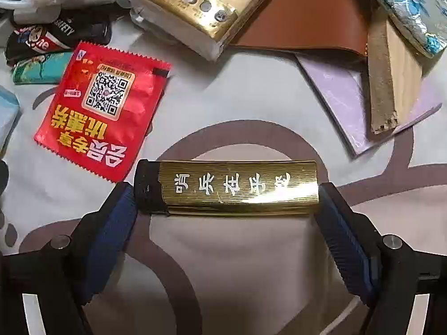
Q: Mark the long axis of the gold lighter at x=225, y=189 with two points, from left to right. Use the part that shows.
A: x=134, y=185 and x=318, y=187
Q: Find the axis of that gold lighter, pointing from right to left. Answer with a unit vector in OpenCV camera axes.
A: x=-1.00, y=-0.01, z=0.05
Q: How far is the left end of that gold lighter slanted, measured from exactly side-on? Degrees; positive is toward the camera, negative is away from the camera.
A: -3
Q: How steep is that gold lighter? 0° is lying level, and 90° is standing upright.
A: 0°
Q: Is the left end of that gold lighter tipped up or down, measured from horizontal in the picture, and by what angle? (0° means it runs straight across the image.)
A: up by 1°
